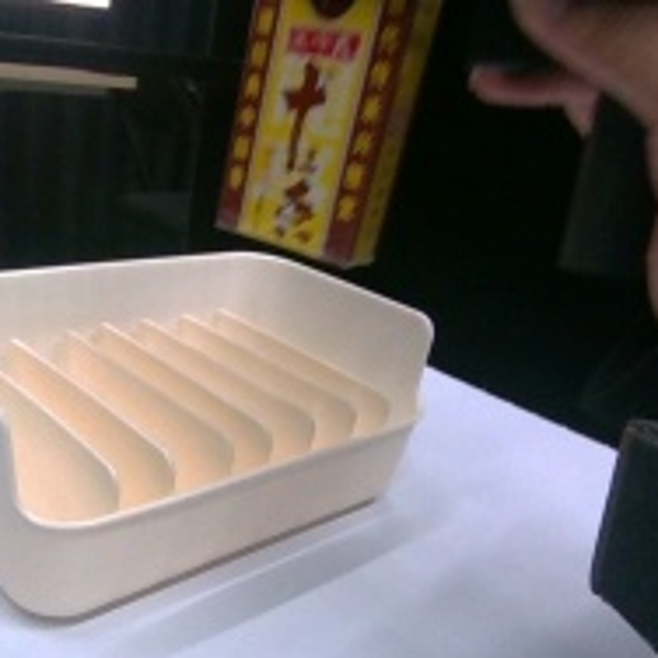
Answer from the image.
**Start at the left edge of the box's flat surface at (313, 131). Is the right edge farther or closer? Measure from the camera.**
closer

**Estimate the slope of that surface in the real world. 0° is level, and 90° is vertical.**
90 deg

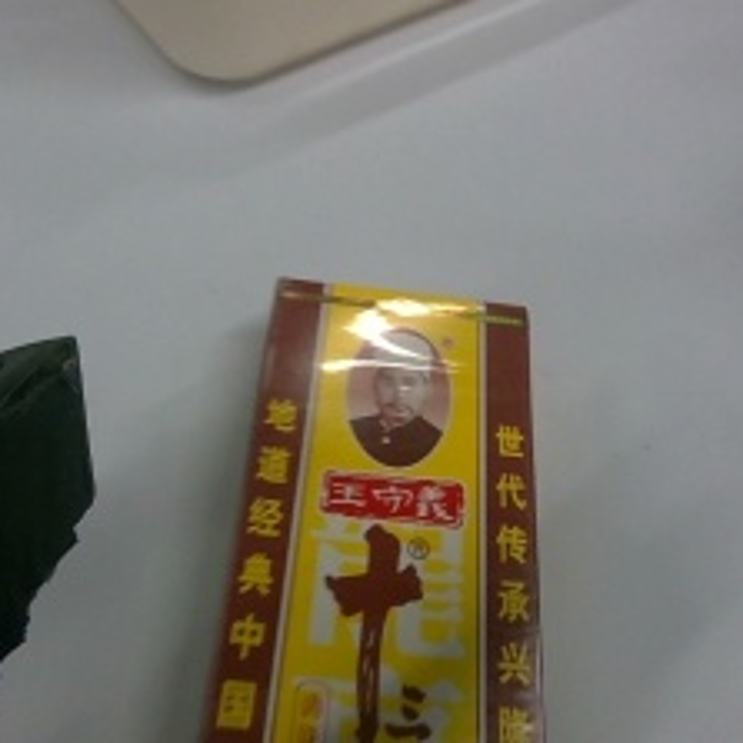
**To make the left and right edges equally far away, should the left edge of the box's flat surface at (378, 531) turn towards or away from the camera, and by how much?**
turn it 6 deg away from the camera

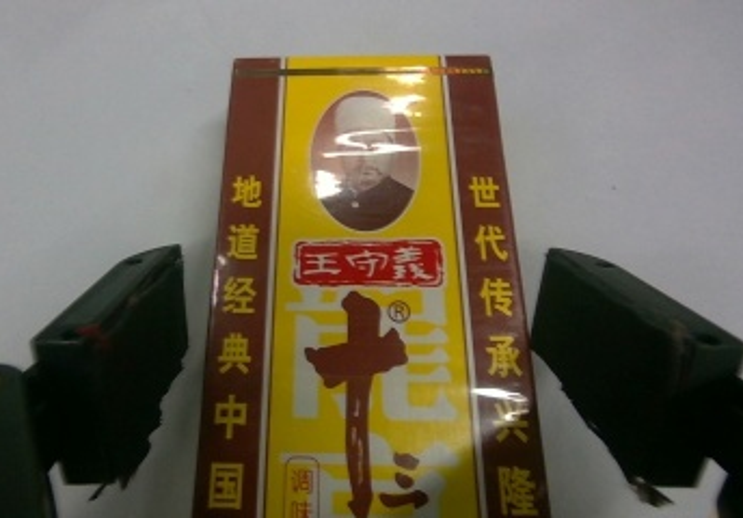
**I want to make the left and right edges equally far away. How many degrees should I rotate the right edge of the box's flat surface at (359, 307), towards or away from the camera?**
turn it 3 deg towards the camera

